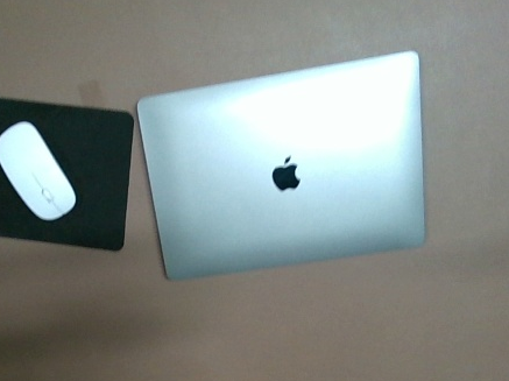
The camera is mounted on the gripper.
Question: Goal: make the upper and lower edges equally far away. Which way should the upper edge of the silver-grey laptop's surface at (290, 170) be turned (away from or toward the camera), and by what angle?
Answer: Turn it away from the camera by 2 deg

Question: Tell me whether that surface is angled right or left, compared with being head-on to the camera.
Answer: Right

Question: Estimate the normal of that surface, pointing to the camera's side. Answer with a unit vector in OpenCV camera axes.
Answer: (0.11, 0.08, -0.99)

